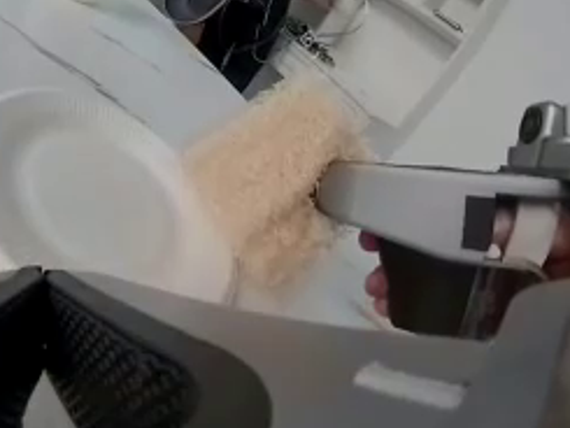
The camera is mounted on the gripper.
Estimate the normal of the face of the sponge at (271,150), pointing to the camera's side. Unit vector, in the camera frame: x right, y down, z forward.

(-0.04, -0.05, -1.00)

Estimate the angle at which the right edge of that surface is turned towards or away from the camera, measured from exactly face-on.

Towards by 5 deg.

